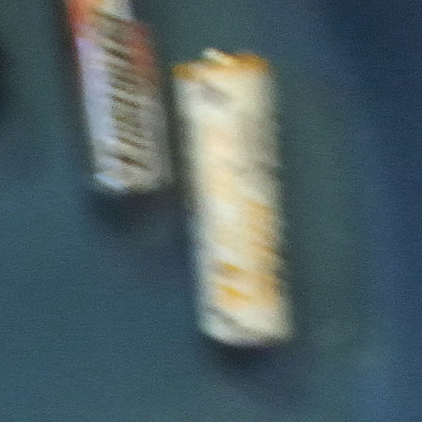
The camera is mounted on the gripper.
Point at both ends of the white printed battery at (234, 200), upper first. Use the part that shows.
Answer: (220, 47) and (248, 347)
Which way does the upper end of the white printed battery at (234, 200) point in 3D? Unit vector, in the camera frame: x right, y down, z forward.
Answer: [-0.11, -0.98, -0.16]
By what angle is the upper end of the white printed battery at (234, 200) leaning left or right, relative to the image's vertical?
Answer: 5° left.
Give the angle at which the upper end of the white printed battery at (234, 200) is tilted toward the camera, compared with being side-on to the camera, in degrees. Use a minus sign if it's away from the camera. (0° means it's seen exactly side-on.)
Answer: 9
